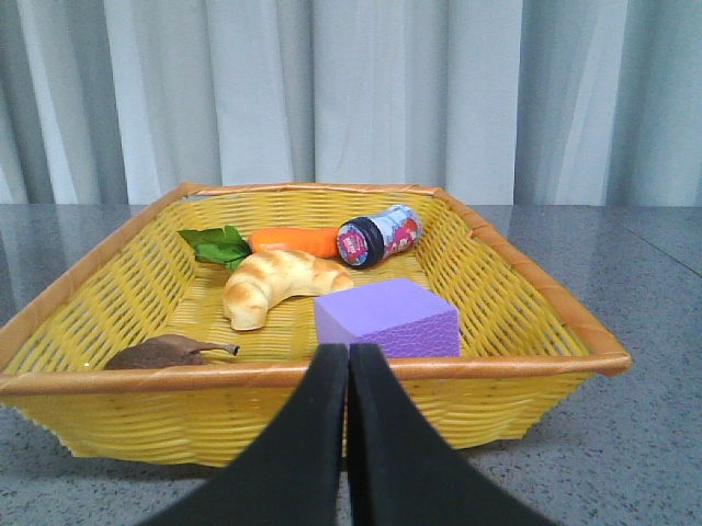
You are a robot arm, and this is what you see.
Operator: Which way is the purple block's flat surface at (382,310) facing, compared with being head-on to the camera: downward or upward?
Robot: upward
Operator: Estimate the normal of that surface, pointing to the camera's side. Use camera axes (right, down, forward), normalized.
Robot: (-0.08, -0.94, -0.32)
